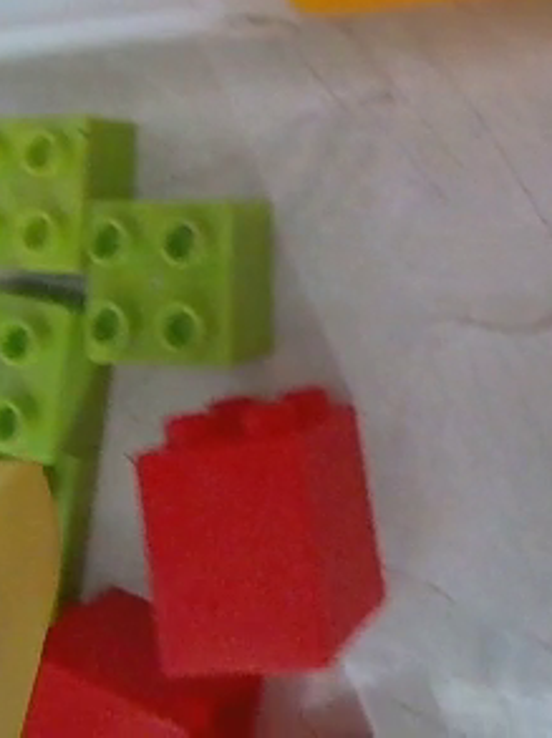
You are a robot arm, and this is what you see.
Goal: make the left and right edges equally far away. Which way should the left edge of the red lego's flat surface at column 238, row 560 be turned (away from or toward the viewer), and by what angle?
Turn it 26° toward the viewer.
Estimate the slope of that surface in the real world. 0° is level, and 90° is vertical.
4°.
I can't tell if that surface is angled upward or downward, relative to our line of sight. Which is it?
Downward.
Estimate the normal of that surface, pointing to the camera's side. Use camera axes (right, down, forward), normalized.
(-0.39, 0.11, -0.91)
